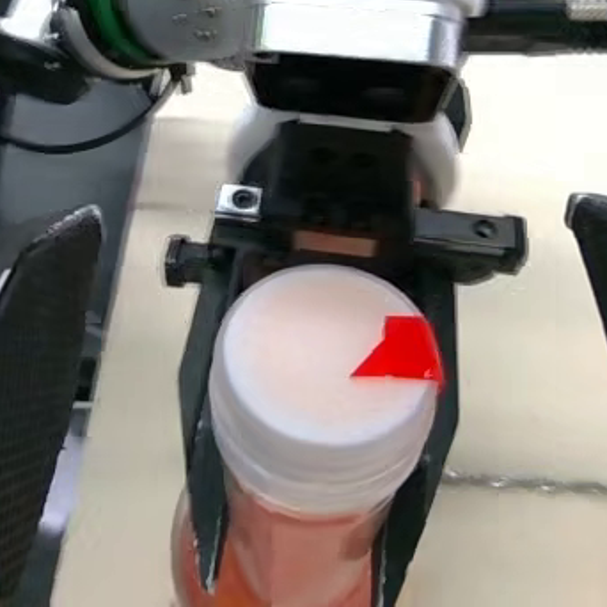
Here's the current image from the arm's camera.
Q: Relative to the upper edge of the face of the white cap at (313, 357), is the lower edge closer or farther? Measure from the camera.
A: closer
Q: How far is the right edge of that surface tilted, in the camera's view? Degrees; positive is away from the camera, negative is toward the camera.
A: 7
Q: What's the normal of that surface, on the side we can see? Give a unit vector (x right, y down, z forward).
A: x=0.10, y=-0.55, z=-0.83
